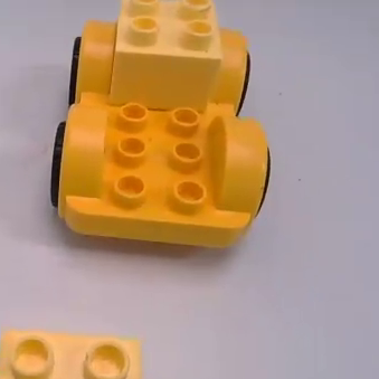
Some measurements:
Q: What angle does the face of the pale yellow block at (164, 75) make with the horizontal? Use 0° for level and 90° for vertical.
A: 81 degrees.
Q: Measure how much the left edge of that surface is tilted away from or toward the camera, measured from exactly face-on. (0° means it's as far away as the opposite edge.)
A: Toward by 7 degrees.
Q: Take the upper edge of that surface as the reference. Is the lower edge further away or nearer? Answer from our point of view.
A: Further away.
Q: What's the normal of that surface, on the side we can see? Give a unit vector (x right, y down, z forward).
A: x=0.13, y=0.61, z=-0.78
